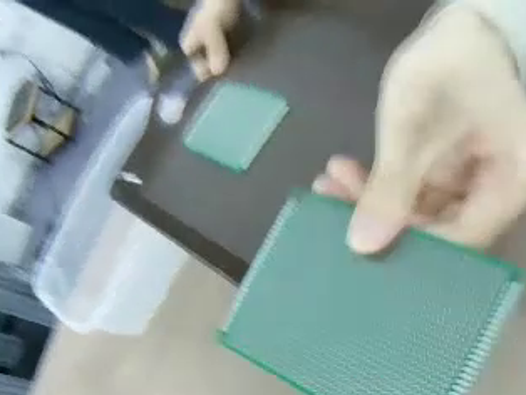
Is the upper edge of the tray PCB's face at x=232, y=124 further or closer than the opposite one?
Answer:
further
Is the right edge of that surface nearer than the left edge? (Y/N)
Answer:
Y
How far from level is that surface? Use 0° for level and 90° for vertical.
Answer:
2 degrees
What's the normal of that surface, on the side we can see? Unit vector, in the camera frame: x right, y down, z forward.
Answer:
[-0.58, -0.42, -0.69]
